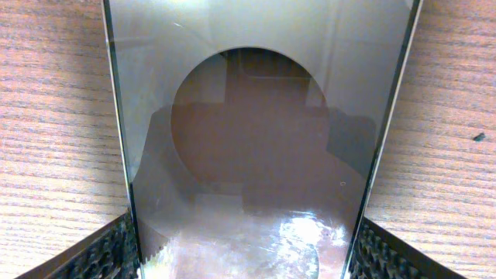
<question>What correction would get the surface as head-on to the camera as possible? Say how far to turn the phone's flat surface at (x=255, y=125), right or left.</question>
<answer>Turn it 2 deg left.</answer>
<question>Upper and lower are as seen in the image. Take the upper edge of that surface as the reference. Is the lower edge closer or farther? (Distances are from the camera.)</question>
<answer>Farther.</answer>
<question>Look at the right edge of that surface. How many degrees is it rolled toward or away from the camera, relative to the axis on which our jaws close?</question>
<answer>0 deg.</answer>
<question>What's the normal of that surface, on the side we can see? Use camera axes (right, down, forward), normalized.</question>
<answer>x=0.00, y=0.33, z=-0.94</answer>
